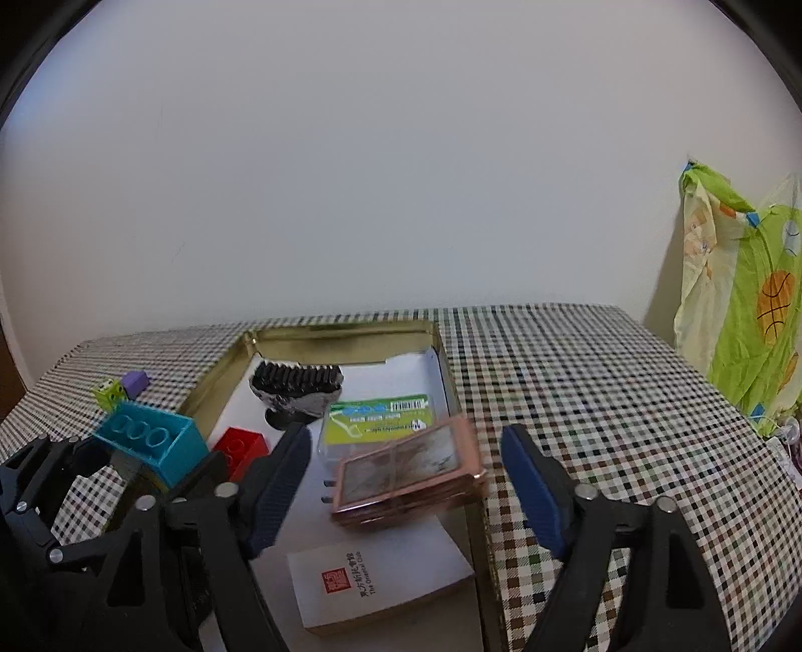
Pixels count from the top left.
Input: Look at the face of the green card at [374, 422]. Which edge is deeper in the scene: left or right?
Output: The left edge.
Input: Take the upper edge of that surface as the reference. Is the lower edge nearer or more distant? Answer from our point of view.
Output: Nearer.
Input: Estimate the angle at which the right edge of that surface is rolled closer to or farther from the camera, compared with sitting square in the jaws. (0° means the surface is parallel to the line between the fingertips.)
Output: 5 deg closer to the camera.
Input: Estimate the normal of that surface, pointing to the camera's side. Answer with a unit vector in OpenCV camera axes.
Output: x=-0.08, y=-0.91, z=-0.42
